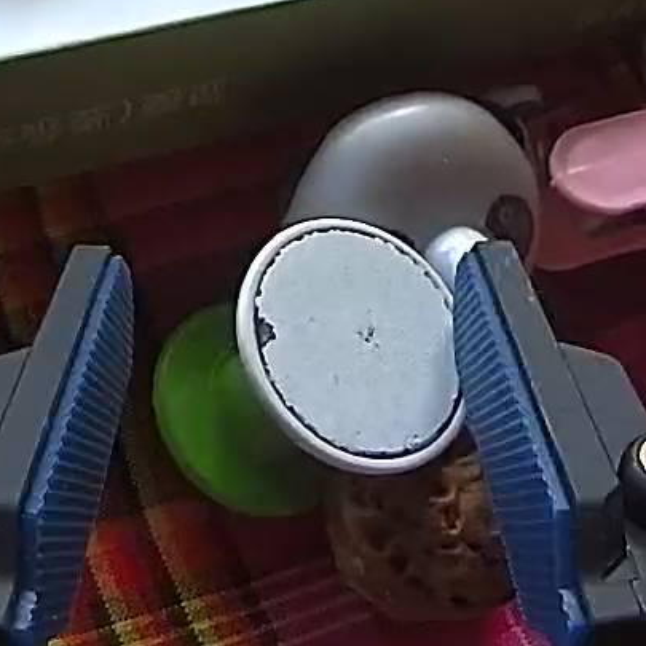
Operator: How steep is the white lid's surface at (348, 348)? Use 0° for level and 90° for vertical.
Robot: 8°.
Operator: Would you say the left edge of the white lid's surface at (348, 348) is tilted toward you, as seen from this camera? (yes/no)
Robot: Yes.
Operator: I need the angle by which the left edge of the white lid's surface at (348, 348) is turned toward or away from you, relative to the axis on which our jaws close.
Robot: Toward me by 16°.
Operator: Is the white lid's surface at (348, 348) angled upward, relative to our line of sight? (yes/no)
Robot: Yes.
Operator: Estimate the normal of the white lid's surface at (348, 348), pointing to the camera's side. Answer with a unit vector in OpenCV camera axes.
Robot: (0.32, -0.37, -0.87)
